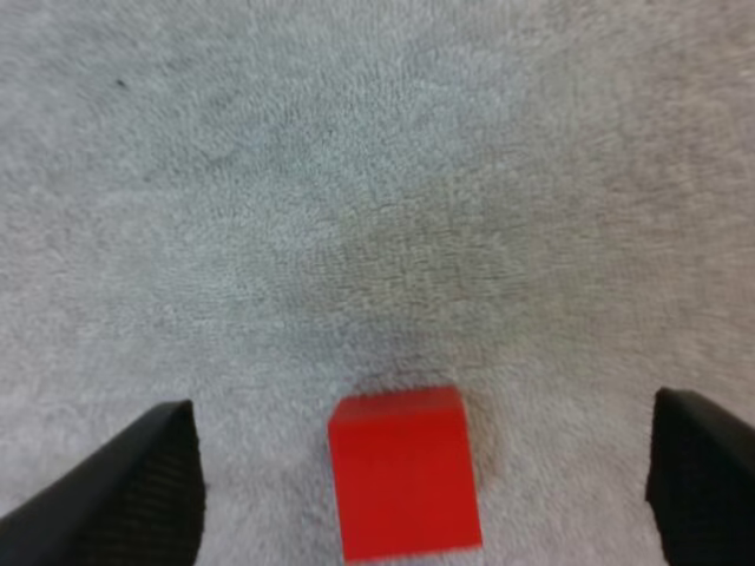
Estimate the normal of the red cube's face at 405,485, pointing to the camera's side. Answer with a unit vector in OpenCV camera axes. x=-0.01, y=-0.03, z=-1.00
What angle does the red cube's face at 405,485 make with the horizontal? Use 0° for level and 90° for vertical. 2°
